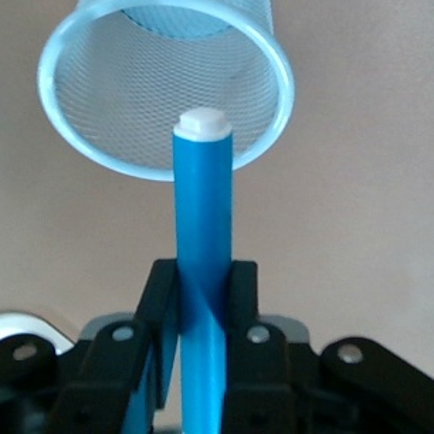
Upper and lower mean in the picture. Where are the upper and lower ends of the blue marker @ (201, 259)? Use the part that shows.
(201, 108) and (202, 433)

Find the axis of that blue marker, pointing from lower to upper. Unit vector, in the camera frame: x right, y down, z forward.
x=0.00, y=-0.88, z=-0.48

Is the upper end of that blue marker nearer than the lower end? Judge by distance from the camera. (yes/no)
yes

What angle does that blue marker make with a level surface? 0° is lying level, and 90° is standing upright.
26 deg

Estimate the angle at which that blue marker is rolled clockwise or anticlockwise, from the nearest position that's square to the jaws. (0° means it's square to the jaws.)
2 deg clockwise

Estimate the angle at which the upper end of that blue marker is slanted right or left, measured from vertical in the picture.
0 deg

